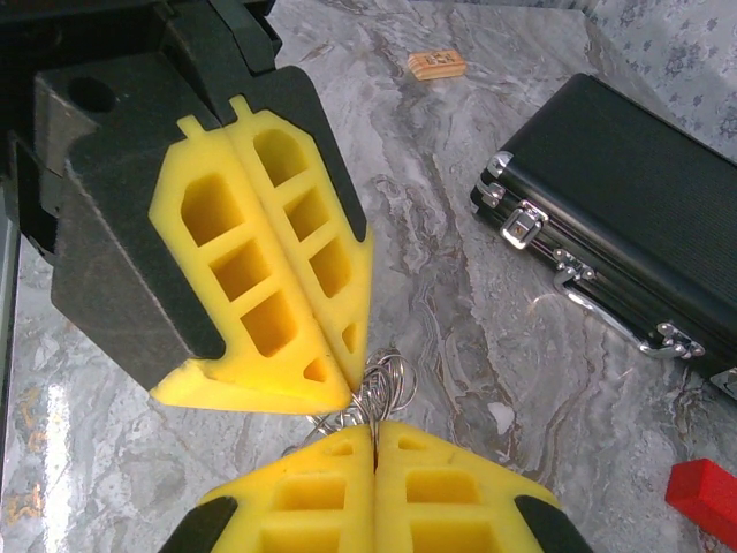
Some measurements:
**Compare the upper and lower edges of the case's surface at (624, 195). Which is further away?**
the upper edge

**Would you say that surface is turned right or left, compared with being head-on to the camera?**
right

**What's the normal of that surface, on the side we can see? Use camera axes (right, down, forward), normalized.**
[0.19, -0.52, -0.83]

